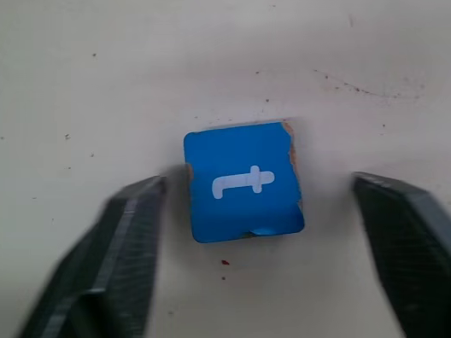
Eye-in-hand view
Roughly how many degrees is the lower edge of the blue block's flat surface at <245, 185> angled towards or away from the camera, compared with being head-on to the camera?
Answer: towards the camera by 8°
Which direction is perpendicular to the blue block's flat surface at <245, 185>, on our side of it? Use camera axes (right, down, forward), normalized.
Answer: [-0.03, -0.18, -0.98]
